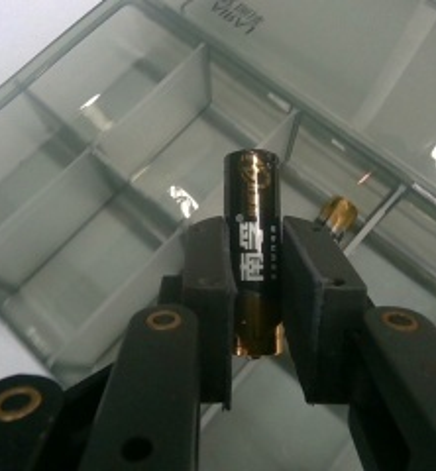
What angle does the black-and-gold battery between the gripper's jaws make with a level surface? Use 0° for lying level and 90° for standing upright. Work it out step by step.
Ends: upper (x=250, y=149); lower (x=260, y=355)
Axis, lower to upper (right, down, forward): x=-0.04, y=-1.00, z=0.02
Up: x=-0.05, y=-0.30, z=-0.95
Result: 16°

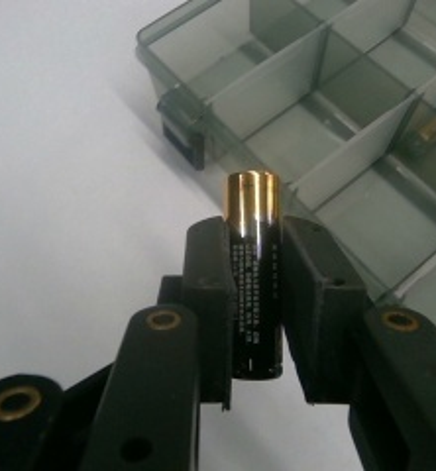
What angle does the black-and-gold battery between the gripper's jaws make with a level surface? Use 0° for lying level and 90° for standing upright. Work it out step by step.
Ends: lower (x=258, y=378); upper (x=252, y=171)
Axis, upper to lower (right, down, forward): x=0.02, y=0.99, z=-0.15
Up: x=-0.07, y=-0.37, z=-0.93
Result: 13°

